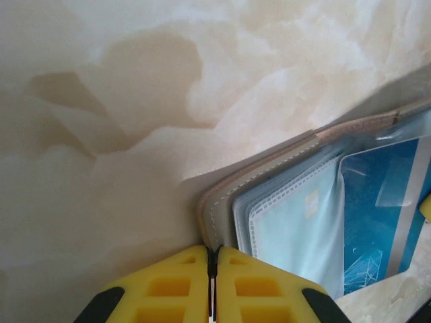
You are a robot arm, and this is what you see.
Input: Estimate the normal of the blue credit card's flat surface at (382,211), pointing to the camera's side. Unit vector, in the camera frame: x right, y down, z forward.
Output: x=0.31, y=0.36, z=-0.88
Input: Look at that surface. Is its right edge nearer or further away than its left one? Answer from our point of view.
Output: further away
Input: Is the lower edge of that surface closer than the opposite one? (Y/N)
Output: N
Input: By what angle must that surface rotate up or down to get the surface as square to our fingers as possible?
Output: turn it down by 4°
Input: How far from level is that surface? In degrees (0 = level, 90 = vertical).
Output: 15°
